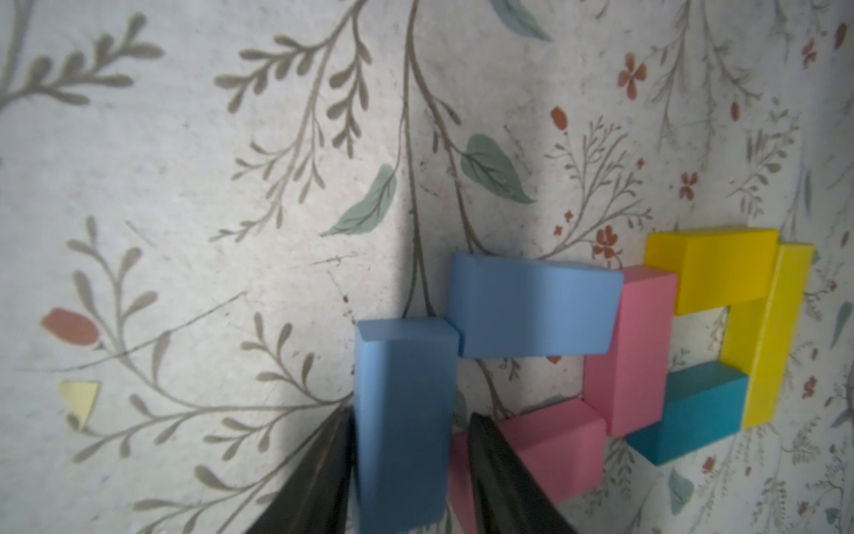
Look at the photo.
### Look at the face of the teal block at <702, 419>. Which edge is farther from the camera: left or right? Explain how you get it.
Normal (right, down, forward): [0.34, 0.18, -0.92]
Result: Right

